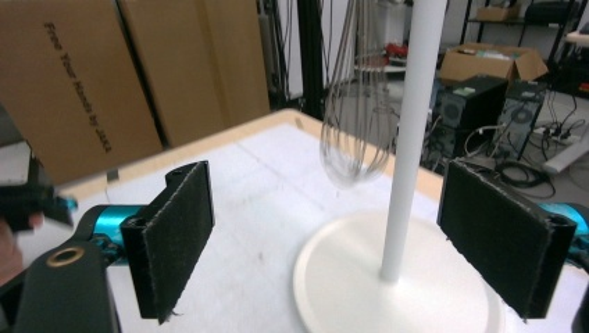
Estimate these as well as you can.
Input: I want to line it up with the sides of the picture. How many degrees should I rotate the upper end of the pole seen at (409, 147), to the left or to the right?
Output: Turn it left by 9 degrees.
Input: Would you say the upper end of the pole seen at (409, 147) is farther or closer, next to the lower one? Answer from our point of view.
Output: Closer.
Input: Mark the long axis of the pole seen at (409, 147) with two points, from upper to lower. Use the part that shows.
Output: (431, 0) and (387, 282)
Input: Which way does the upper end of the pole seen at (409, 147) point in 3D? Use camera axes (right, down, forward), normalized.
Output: x=-0.06, y=-0.84, z=-0.54
